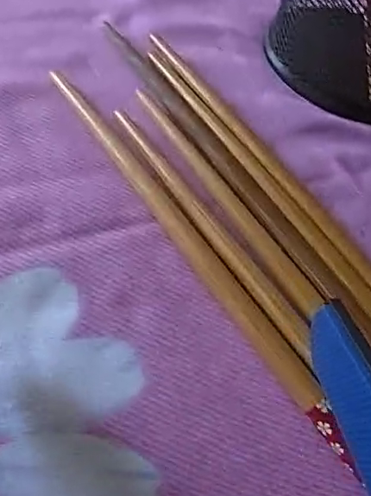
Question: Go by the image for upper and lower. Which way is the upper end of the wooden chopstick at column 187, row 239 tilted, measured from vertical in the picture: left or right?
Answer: left

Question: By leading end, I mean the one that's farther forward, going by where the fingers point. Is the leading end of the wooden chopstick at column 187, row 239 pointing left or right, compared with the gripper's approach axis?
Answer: left

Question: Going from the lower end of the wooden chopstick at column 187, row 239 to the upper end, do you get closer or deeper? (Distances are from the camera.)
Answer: deeper

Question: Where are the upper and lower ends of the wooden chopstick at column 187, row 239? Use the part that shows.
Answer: column 55, row 70 and column 319, row 406

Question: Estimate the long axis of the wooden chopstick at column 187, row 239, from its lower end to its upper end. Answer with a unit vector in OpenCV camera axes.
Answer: (-0.56, -0.73, 0.39)

